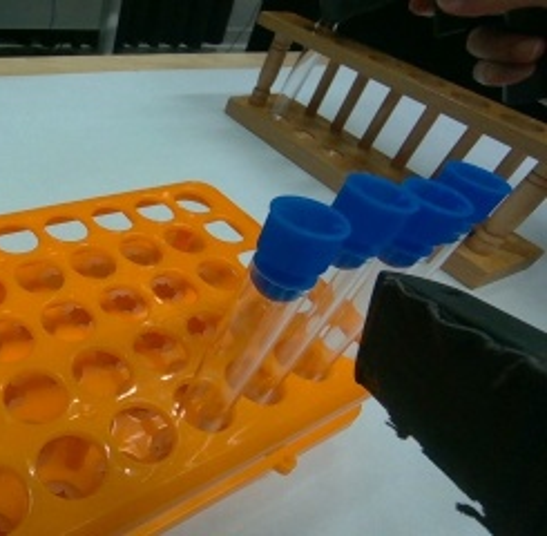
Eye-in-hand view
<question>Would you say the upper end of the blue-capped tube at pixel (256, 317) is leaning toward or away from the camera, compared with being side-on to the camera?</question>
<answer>Toward</answer>
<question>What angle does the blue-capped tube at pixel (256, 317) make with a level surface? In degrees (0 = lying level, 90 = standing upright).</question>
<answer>85 degrees</answer>
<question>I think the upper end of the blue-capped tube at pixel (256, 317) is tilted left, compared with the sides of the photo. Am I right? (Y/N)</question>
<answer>N</answer>
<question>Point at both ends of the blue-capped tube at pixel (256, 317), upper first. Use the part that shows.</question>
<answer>(323, 204) and (192, 424)</answer>
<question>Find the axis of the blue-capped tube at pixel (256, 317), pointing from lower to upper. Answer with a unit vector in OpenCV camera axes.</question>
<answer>x=0.36, y=-0.68, z=-0.63</answer>
